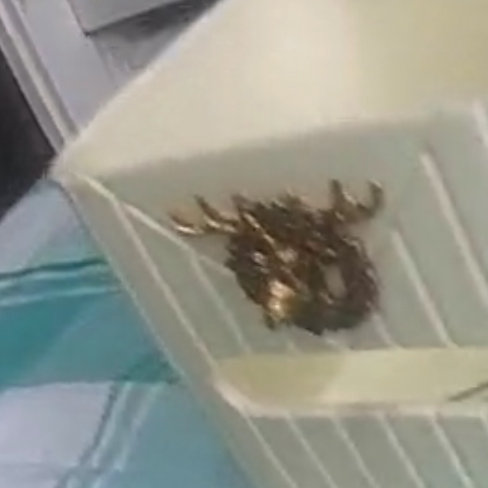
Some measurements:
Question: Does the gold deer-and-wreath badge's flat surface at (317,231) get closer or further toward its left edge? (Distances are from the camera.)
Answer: further

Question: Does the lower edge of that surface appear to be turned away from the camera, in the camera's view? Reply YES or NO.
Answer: YES

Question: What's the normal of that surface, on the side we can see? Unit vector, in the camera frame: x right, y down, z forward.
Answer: (-0.51, 0.61, -0.61)

